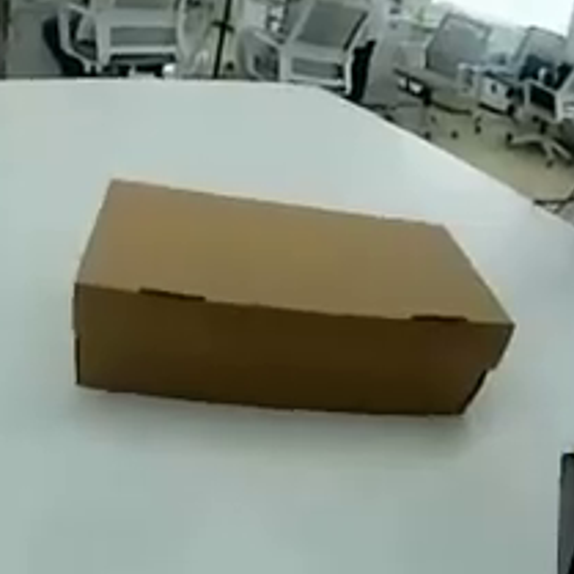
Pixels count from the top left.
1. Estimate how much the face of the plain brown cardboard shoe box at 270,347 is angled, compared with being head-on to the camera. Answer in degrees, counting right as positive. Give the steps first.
Normal (right, down, forward): x=0.10, y=0.59, z=-0.80
Result: 6
